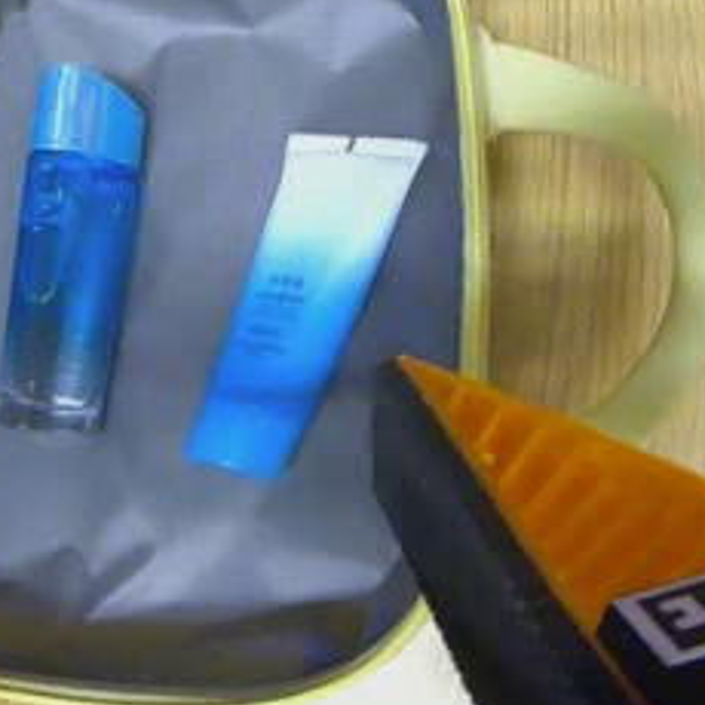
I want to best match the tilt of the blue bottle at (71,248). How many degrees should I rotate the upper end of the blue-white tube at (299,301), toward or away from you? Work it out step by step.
Ends: upper (357,126); lower (234,472)
Axis, lower to upper (right, down, forward): (0.27, -0.96, 0.09)
Other ends: upper (95,67); lower (47,429)
Other axis, lower to upper: (0.06, -1.00, -0.02)
Result: turn it toward me by 6°
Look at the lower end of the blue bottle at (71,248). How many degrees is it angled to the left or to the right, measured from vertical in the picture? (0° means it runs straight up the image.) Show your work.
Ends: lower (47,429); upper (95,67)
Result: to the left by 7°
